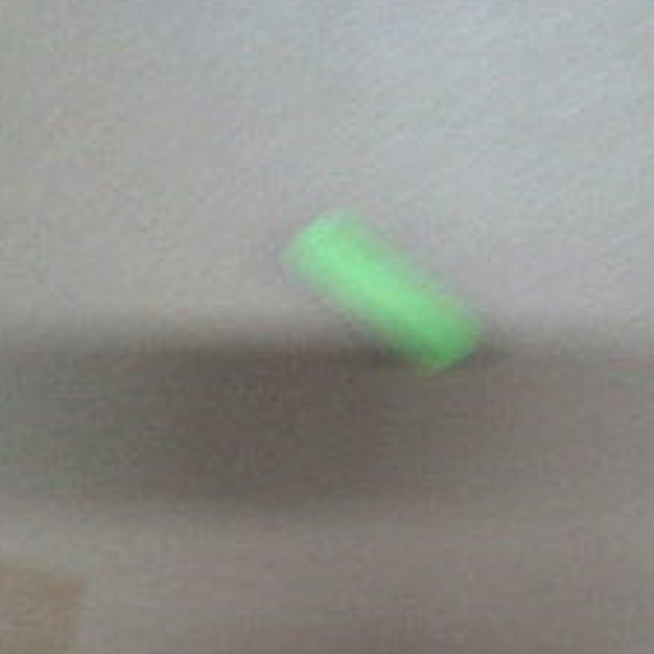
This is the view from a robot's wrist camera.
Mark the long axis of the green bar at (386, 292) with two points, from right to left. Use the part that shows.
(468, 357) and (303, 226)

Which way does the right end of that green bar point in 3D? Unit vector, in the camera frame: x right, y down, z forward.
x=0.79, y=0.61, z=-0.06

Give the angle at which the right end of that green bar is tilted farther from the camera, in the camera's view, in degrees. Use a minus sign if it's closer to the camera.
-2

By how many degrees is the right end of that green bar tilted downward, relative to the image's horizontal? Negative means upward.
38

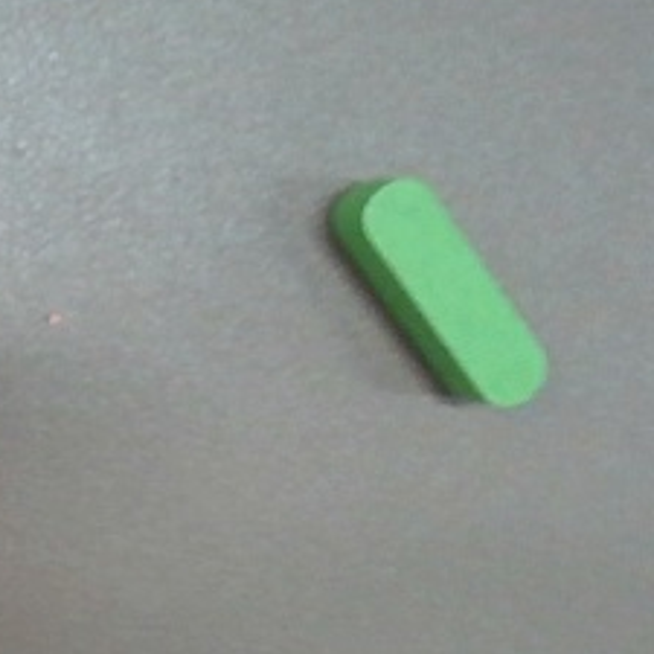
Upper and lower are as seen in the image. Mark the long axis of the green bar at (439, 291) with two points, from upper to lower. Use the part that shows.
(358, 182) and (522, 403)

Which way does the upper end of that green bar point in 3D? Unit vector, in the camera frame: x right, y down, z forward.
x=-0.54, y=-0.77, z=-0.33

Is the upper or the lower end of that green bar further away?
Lower

